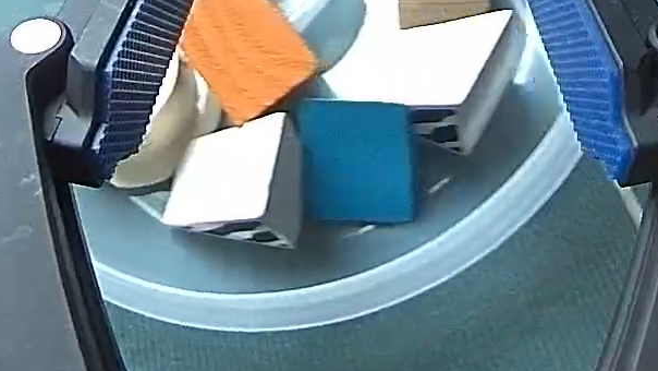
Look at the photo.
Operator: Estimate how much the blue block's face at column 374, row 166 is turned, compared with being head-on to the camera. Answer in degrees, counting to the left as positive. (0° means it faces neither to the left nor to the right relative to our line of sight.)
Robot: 18
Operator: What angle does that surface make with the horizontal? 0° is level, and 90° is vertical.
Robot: 39 degrees
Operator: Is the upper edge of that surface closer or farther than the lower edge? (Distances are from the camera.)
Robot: Closer
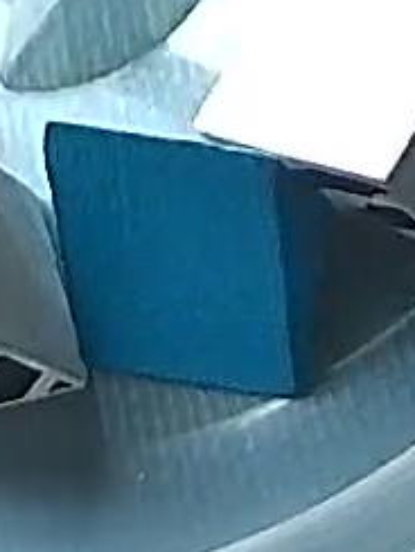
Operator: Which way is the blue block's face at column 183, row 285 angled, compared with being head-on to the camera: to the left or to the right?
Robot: To the left
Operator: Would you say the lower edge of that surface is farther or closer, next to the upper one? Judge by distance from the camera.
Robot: Farther
